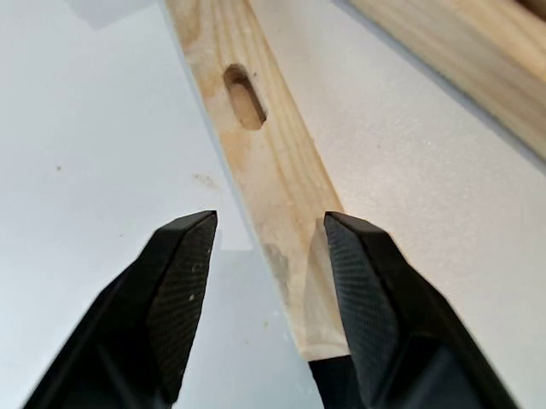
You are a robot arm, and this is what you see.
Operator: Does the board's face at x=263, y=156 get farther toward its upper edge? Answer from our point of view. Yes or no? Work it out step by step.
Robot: Normal (right, down, forward): [-0.12, -0.15, -0.98]
Result: Yes
